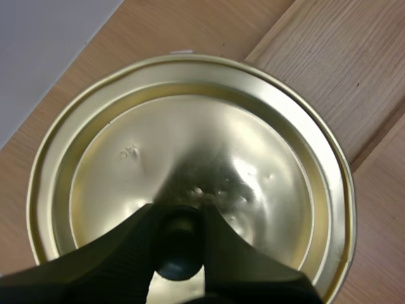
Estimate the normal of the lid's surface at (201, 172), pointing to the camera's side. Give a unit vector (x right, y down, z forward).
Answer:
(-0.02, 0.11, -0.99)
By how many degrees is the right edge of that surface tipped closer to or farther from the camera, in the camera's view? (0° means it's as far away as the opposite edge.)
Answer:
1 deg closer
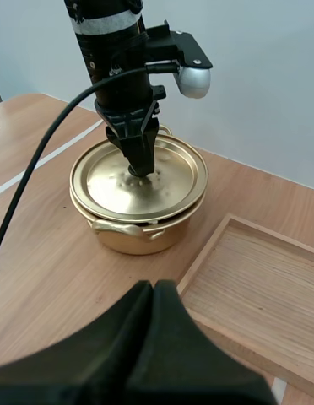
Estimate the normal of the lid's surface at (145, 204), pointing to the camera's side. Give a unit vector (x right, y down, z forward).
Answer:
(-0.01, -0.74, -0.68)
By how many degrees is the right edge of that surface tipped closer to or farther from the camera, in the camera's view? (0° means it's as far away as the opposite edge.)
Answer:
3 deg closer
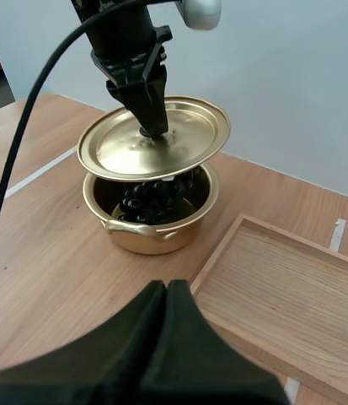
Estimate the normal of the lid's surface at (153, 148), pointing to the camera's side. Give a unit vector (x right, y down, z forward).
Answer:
(-0.08, -0.69, -0.72)
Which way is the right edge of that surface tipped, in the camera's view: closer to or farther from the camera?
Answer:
Closer
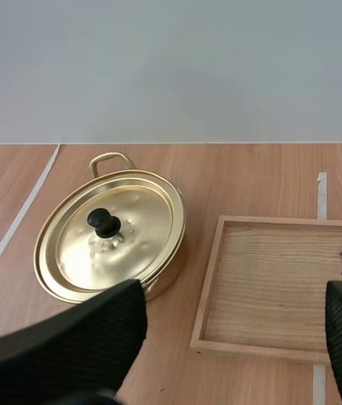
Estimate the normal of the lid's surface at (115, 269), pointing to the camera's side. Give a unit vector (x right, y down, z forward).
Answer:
(-0.37, -0.56, -0.74)
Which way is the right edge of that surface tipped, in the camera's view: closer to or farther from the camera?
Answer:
Closer
